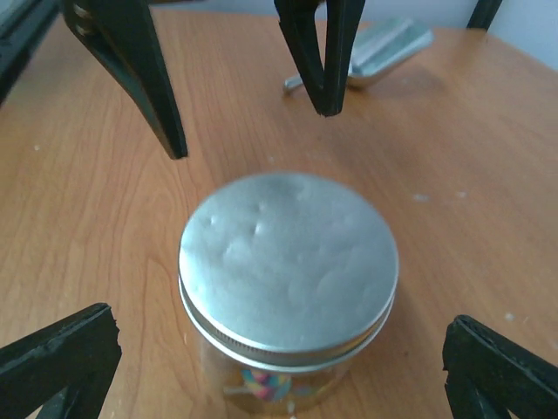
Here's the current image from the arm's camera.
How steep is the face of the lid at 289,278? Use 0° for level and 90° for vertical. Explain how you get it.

Normal (right, down, forward): [0.07, -0.68, -0.73]
Up: [0.12, -0.70, -0.71]
Result: 3°.

